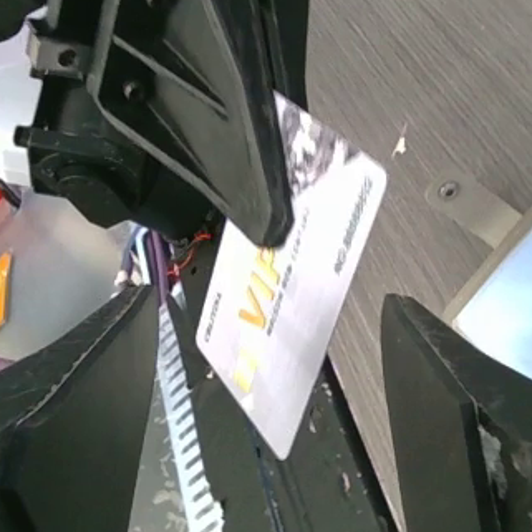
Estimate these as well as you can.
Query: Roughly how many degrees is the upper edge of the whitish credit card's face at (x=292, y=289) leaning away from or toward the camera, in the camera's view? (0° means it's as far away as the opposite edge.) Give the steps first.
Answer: Normal (right, down, forward): (-0.83, 0.05, -0.56)
Result: Toward by 6 degrees
